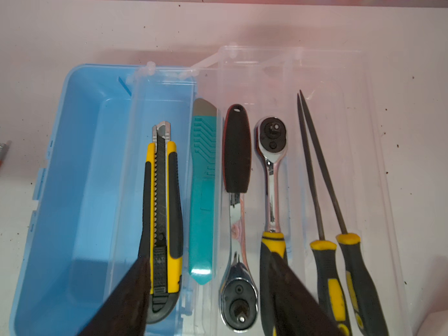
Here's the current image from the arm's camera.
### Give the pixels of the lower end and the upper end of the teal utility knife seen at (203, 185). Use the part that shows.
(200, 284) and (205, 99)

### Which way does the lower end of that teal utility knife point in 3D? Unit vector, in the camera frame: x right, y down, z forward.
[-0.01, 0.99, -0.12]

